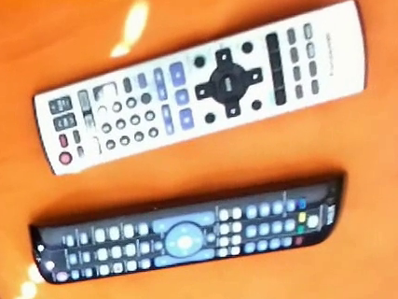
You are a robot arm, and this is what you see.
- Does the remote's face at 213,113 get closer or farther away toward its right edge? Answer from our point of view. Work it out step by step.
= Normal (right, down, forward): x=0.13, y=0.18, z=-0.98
Result: Farther away.
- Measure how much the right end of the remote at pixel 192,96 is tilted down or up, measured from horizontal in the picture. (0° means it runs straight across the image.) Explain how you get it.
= Ends: right 364,42; left 41,143
Result: 17° up.
